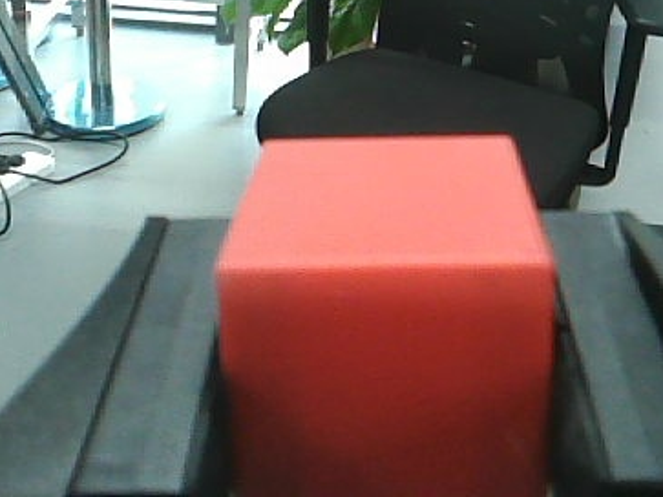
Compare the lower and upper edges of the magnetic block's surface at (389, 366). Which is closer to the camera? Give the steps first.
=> Normal (right, down, forward): x=-0.04, y=0.50, z=-0.87
Result: the upper edge
